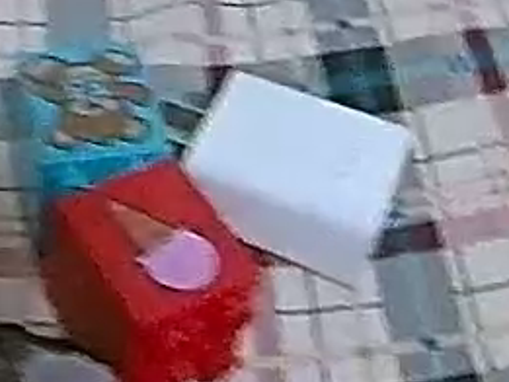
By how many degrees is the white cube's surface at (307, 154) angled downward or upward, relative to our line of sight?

45° up

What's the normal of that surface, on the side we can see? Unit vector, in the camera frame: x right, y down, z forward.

[0.14, -0.67, -0.73]

